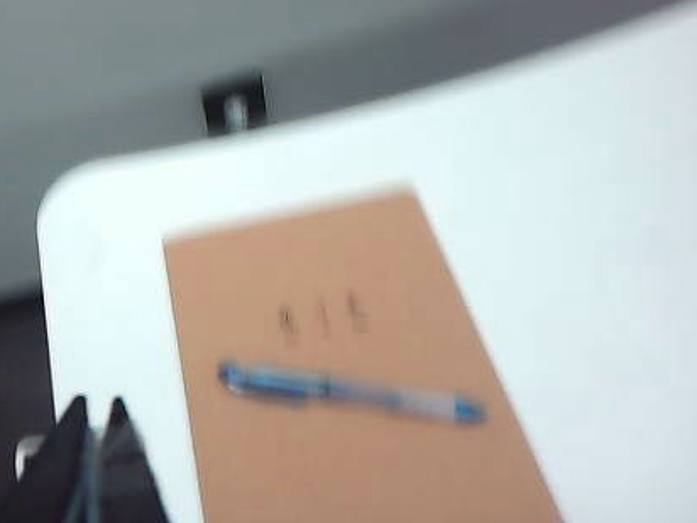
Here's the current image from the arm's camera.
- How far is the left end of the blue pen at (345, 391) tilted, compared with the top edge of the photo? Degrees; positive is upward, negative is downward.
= 8
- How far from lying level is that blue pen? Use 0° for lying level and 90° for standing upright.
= 1°
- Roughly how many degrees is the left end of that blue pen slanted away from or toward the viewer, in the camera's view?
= away by 1°
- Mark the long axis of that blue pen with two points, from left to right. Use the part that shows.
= (218, 373) and (484, 412)
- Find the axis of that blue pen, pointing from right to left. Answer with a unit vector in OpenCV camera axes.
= x=-1.00, y=-0.08, z=0.03
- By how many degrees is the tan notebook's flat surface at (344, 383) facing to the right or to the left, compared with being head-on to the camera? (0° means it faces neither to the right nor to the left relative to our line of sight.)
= 0°
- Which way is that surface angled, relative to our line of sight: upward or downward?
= up
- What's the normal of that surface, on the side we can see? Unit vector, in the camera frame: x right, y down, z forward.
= x=0.00, y=-0.55, z=-0.84
